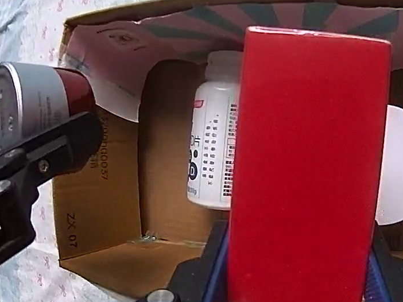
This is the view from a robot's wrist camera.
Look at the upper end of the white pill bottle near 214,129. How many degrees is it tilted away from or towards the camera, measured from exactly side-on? 6 degrees away from the camera
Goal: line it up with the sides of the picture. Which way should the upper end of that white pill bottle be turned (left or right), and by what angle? turn it 6 degrees left
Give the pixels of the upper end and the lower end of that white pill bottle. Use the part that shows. 223,49 and 208,208
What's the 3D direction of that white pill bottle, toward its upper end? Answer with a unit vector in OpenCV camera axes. [0.09, -1.00, 0.03]
